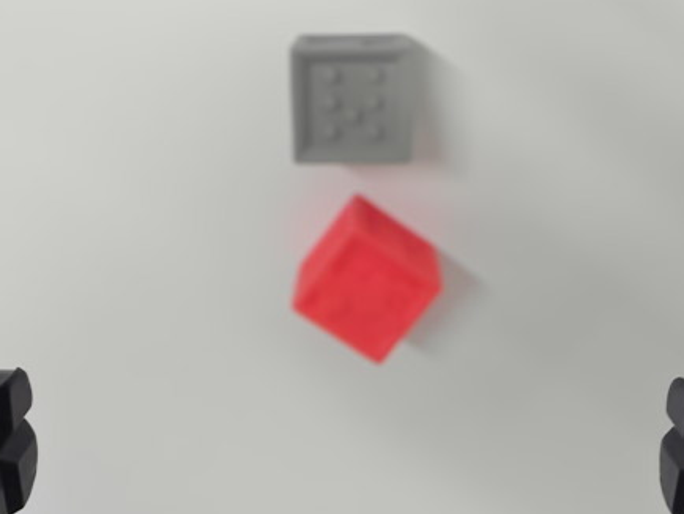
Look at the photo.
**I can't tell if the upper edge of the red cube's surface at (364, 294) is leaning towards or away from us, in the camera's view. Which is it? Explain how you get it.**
Normal (right, down, forward): x=-0.03, y=0.25, z=-0.97
Result: towards us

